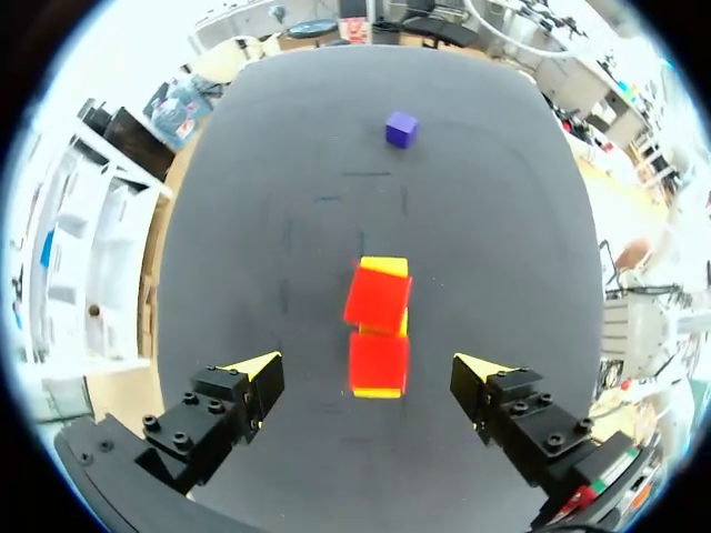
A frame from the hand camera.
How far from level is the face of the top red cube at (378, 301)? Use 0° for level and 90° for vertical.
3°
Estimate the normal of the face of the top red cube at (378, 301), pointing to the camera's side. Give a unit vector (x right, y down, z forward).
[-0.06, -0.23, -0.97]
